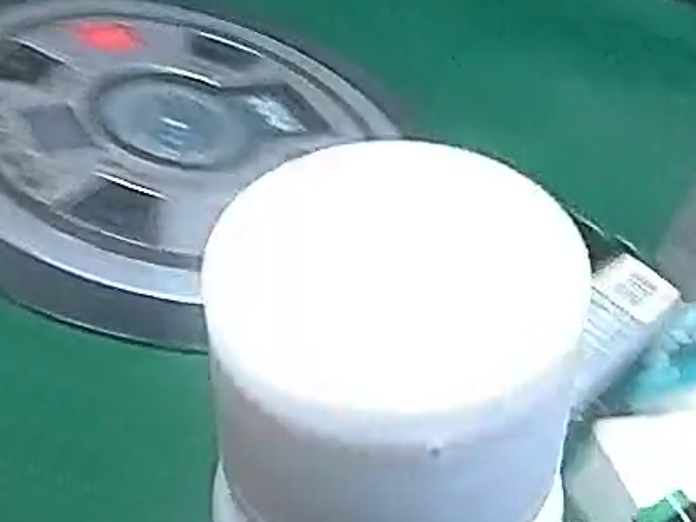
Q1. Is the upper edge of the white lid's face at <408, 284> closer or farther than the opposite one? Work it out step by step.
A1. Normal (right, down, forward): (0.02, -0.71, -0.71)
Result: Farther

